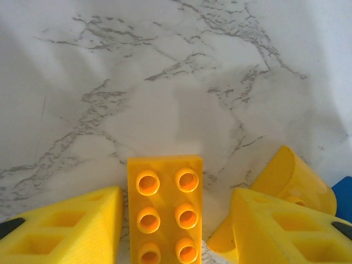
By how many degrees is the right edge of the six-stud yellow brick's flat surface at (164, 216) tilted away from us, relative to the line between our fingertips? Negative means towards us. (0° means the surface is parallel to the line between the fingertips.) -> 9
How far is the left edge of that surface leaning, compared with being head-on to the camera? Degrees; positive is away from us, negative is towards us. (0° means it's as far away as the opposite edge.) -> -6
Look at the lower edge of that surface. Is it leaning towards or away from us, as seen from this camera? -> Away from us.
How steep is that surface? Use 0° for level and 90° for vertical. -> 4 degrees.
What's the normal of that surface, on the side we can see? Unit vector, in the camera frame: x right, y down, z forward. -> x=0.14, y=0.10, z=-0.98
